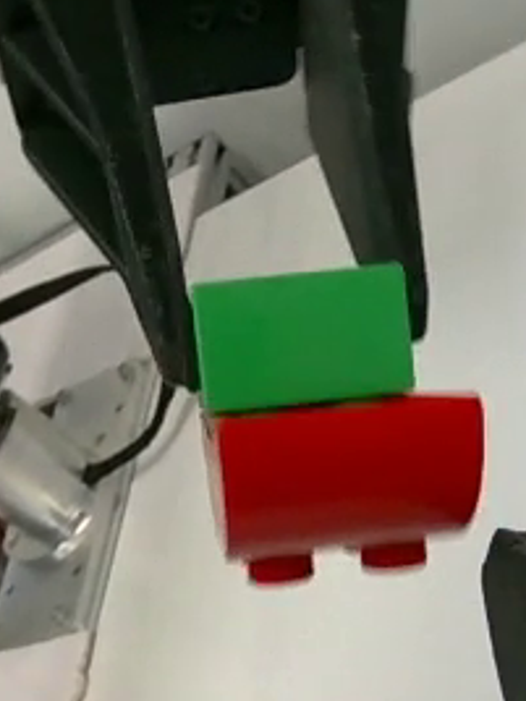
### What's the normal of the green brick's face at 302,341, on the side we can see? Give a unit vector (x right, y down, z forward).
(0.10, -0.07, -0.99)

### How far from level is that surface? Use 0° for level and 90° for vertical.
58 degrees.

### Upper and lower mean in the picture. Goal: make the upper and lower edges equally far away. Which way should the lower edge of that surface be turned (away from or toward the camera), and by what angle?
Turn it 4 degrees away from the camera.

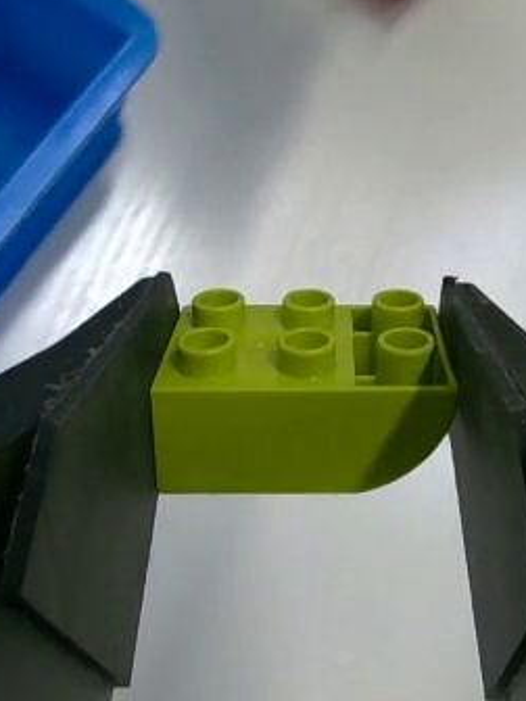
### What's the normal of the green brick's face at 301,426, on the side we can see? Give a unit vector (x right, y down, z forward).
(-0.06, 0.50, -0.86)

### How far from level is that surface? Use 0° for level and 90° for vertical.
40 degrees.

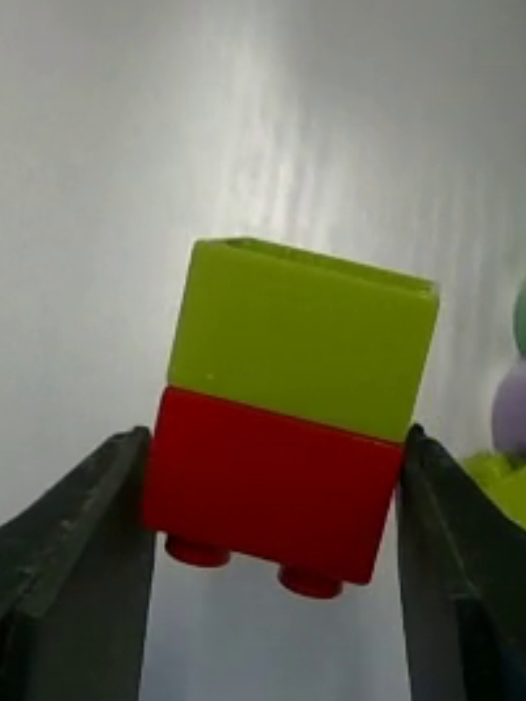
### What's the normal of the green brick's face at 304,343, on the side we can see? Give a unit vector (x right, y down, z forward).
(-0.14, 0.07, -0.99)

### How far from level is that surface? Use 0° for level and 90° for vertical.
11 degrees.

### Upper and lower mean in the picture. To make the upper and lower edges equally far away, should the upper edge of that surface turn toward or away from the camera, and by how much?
Turn it 3 degrees away from the camera.

